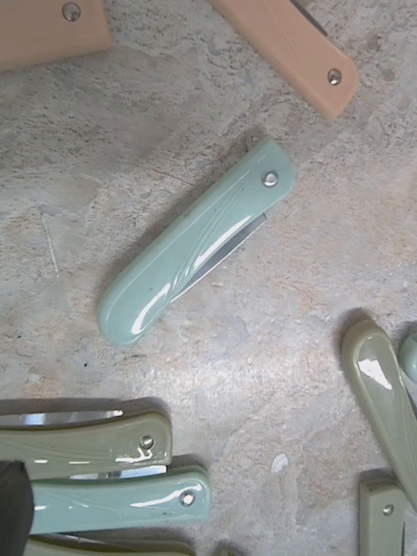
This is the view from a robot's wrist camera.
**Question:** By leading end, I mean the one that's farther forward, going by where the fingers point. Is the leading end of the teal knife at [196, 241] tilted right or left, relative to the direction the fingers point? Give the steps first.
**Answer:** Ends: upper [284, 153]; lower [103, 334]
Axis, lower to upper (right, down, forward): (0.73, -0.68, -0.11)
Fingers: (0.06, -0.55, 0.83)
Result: right

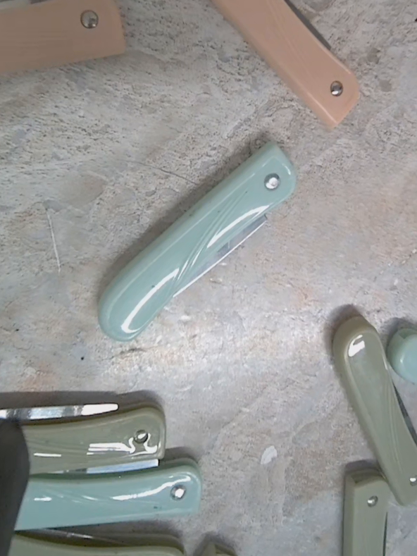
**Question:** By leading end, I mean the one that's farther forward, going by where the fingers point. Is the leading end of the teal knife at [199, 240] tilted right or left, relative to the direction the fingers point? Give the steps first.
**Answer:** Ends: right [288, 158]; left [102, 329]
Axis, left to right (right, down, forward): (0.76, -0.64, -0.09)
Fingers: (0.07, -0.63, 0.77)
Result: right

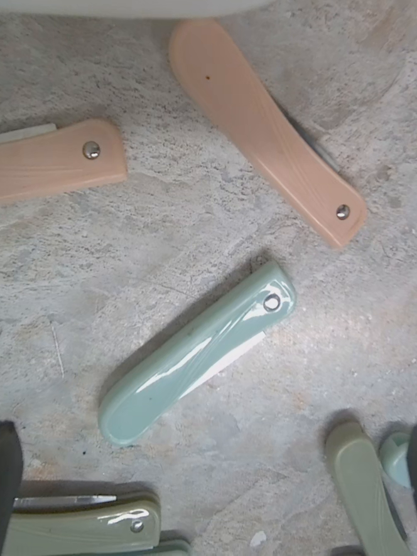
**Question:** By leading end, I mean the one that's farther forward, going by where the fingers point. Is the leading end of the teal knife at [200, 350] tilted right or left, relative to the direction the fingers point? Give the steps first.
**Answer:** Ends: right [290, 280]; left [99, 428]
Axis, left to right (right, down, forward): (0.81, -0.58, -0.12)
Fingers: (0.02, -0.60, 0.80)
Result: right

